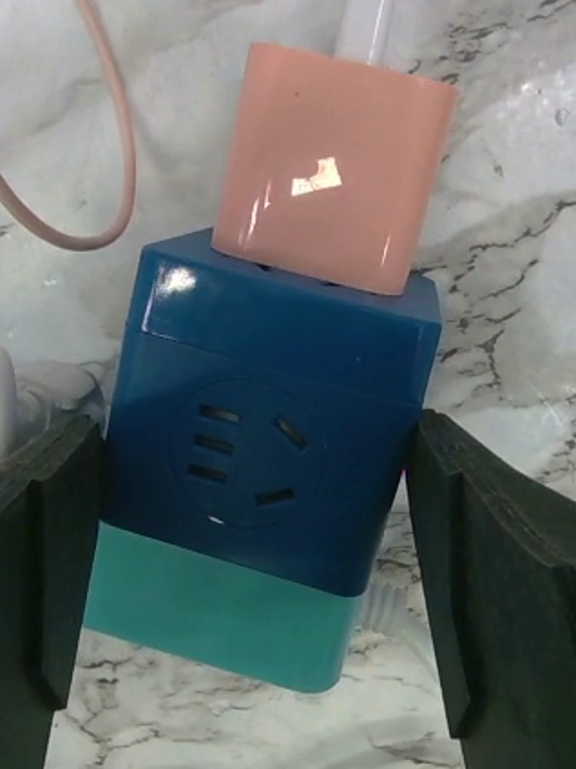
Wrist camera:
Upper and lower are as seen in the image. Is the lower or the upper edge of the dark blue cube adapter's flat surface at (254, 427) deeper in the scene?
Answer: Lower
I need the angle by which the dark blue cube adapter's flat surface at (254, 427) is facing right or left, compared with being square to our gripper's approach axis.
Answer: Left by 7°
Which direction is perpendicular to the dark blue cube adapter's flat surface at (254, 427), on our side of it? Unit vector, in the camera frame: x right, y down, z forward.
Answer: x=-0.10, y=0.23, z=-0.97
